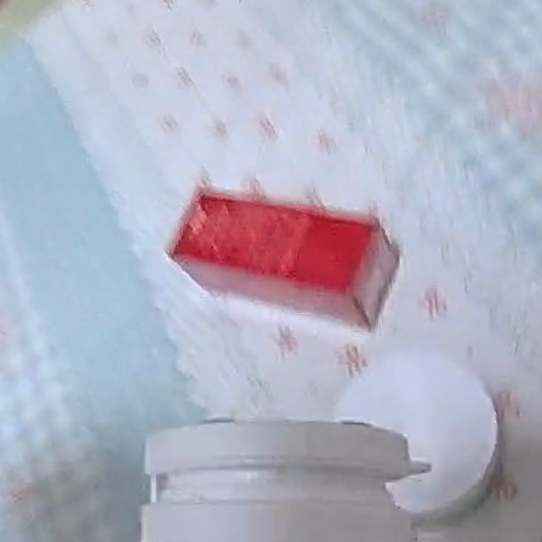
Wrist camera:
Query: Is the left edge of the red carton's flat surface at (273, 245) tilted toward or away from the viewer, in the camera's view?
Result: away from the viewer
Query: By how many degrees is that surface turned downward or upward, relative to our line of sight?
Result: 29 deg upward
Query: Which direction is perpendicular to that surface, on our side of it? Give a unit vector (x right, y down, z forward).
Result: x=-0.35, y=-0.43, z=-0.83
